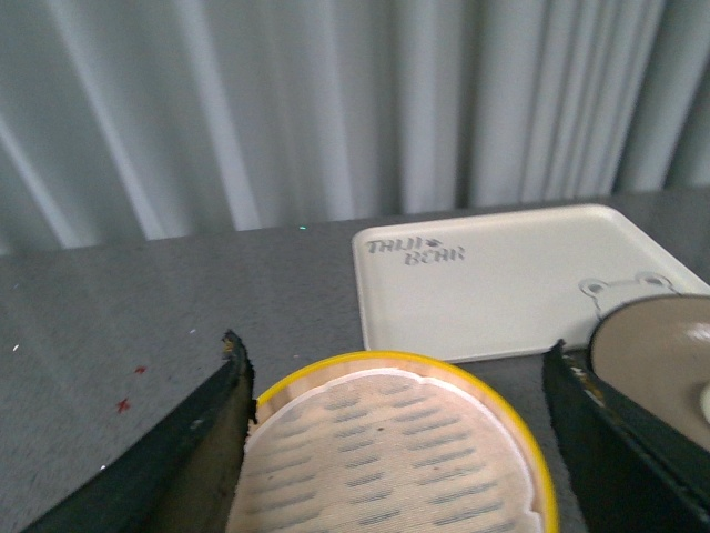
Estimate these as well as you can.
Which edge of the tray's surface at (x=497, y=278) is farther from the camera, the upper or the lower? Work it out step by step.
Normal (right, down, forward): (-0.07, -0.84, -0.53)
Result: Upper
